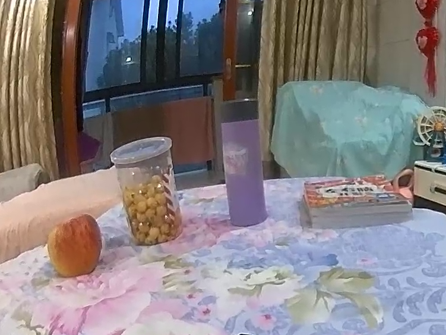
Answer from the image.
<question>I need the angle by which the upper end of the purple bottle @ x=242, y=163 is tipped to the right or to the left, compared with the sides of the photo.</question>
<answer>5° left</answer>
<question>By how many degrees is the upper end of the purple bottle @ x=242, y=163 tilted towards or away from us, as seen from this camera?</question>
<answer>7° towards</answer>
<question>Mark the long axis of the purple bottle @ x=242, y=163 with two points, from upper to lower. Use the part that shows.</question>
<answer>x=238, y=99 and x=250, y=226</answer>
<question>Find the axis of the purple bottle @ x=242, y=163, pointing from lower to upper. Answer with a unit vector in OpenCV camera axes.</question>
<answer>x=-0.13, y=-0.98, z=-0.13</answer>
